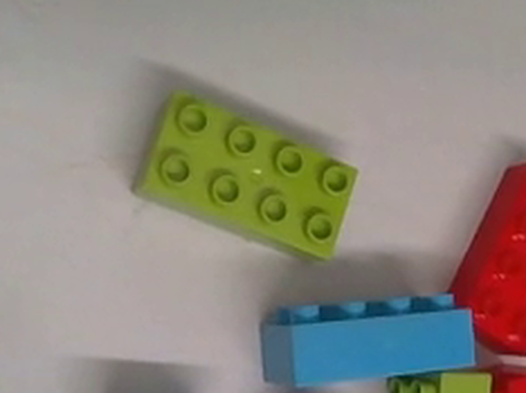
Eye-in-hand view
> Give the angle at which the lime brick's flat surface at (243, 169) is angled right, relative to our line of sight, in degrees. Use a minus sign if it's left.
17
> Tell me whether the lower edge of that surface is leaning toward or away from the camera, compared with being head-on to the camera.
toward
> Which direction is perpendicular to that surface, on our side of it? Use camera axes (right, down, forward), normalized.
x=0.31, y=-0.12, z=-0.95
